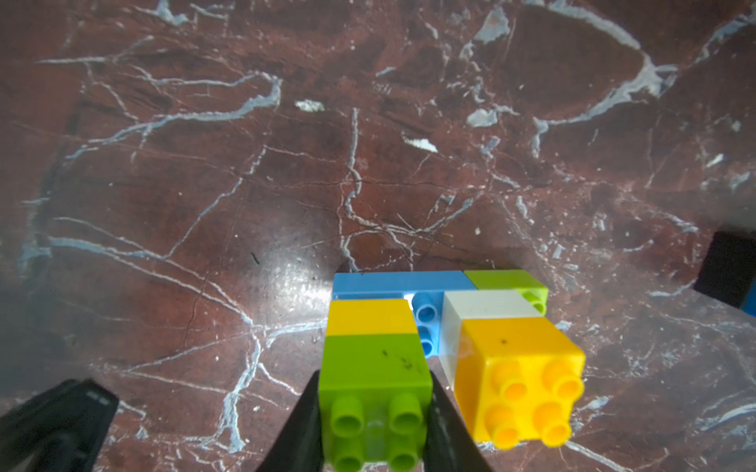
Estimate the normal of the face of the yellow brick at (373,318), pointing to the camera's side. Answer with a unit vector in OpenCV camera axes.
(-0.01, -0.92, -0.38)
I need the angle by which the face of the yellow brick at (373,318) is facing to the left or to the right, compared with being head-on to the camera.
Left by 2 degrees.
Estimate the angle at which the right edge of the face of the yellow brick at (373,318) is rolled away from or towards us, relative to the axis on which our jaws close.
Towards by 2 degrees.
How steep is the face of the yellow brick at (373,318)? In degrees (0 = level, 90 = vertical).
85 degrees.
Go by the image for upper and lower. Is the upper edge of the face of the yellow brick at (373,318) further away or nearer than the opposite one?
Further away.
